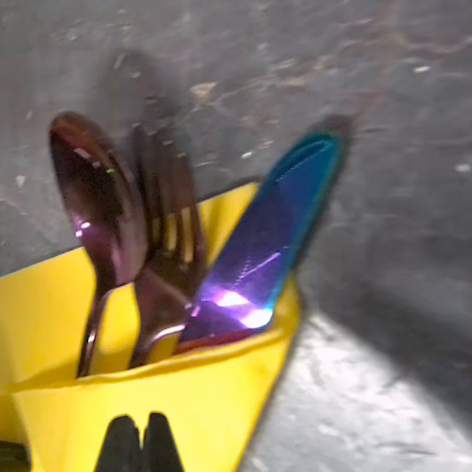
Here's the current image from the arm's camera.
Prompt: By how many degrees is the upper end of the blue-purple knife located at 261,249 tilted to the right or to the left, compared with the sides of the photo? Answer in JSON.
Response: {"direction": "right", "degrees": 30}

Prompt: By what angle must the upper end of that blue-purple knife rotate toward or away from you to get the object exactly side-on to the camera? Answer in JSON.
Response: {"turn": "away", "degrees": 25}

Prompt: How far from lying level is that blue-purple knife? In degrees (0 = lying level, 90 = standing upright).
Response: 4 deg.

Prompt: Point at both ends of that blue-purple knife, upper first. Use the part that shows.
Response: 328,132 and 195,367

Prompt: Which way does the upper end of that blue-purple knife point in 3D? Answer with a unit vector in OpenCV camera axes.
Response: (0.46, -0.79, -0.40)

